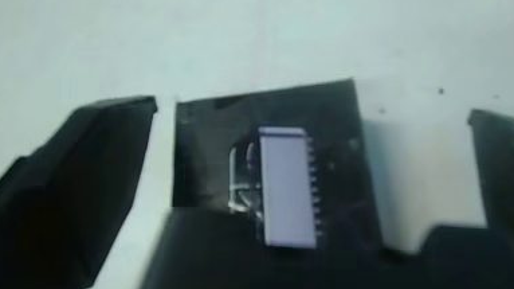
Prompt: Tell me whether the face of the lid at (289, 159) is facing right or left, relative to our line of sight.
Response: left

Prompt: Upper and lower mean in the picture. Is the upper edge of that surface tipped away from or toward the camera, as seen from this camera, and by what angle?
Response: 22° away

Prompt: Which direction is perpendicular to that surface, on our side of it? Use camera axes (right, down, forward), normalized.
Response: [-0.27, -0.41, -0.87]

